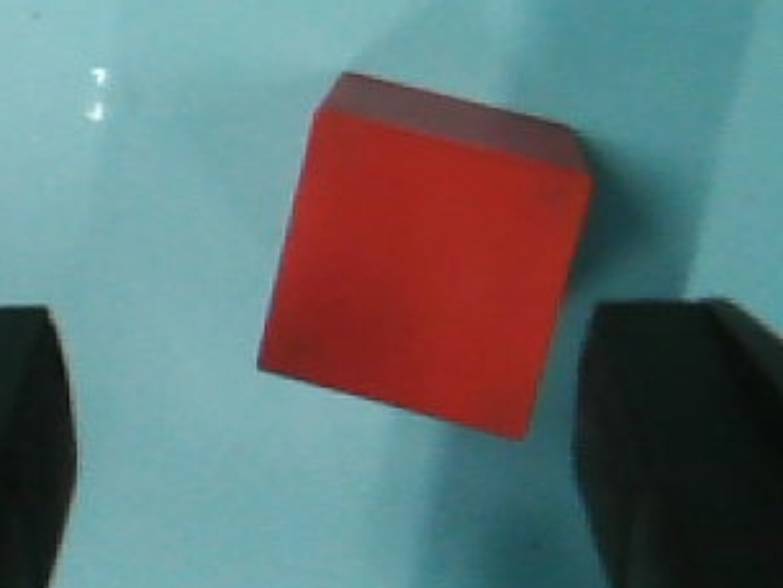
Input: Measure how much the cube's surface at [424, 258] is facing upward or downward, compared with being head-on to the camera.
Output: down by 14°
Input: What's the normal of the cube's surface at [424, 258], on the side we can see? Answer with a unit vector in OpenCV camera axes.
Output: (-0.03, 0.28, -0.96)
